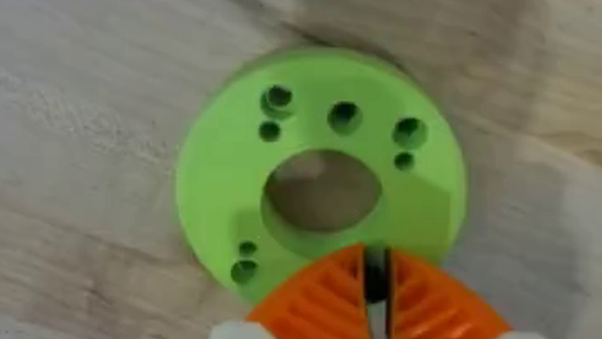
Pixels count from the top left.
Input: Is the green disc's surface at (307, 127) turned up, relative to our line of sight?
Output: Nope
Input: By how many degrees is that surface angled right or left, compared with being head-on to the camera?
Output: Left by 2 deg
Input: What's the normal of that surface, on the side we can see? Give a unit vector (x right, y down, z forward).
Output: x=-0.05, y=0.37, z=-0.93
